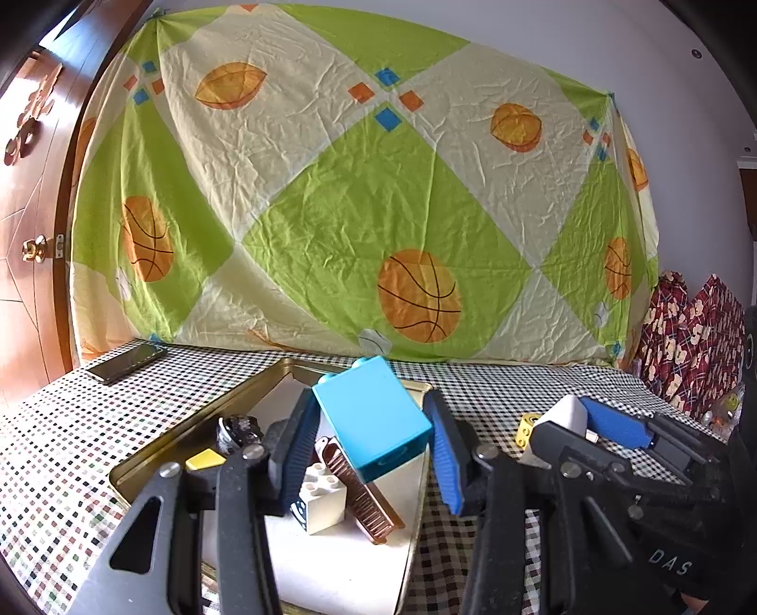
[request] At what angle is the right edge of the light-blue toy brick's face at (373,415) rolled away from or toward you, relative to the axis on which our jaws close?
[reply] Toward me by 5 deg.
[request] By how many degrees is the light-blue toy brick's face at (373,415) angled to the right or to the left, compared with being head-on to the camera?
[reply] To the left by 3 deg.
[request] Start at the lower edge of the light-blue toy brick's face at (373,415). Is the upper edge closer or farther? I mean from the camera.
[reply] Farther.
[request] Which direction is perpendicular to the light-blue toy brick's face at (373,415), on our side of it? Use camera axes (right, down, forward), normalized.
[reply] [-0.04, -0.71, -0.70]
